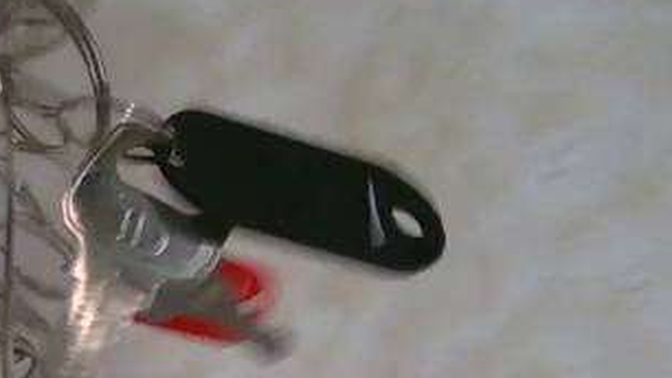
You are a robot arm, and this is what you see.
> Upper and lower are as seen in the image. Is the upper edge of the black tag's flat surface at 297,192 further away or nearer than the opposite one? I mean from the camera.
further away
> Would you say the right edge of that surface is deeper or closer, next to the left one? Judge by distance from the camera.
deeper
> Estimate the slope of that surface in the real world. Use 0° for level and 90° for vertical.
38 degrees
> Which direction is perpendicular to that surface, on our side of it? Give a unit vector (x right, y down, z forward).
x=0.47, y=-0.37, z=-0.80
